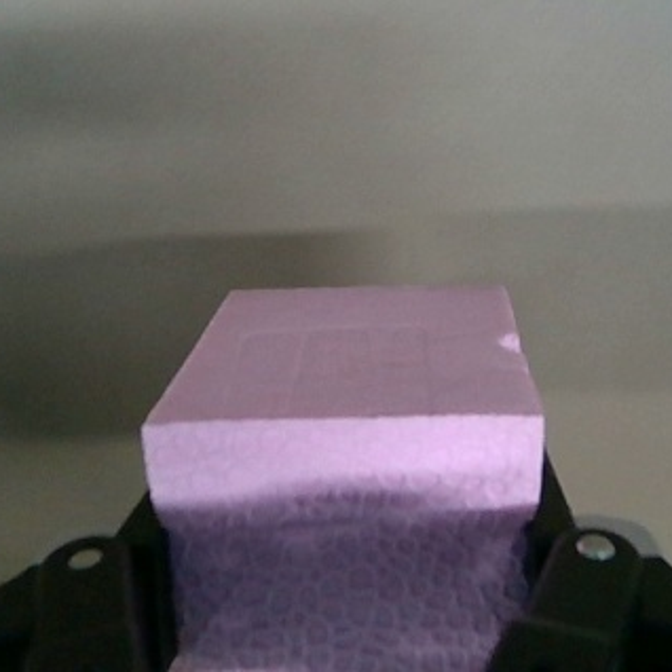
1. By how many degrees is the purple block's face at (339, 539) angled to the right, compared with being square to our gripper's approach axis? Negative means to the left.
-1
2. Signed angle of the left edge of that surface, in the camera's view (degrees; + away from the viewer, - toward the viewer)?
6
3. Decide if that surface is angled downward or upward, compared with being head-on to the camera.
Down
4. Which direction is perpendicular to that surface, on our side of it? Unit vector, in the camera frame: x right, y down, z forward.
[-0.10, 0.31, -0.94]
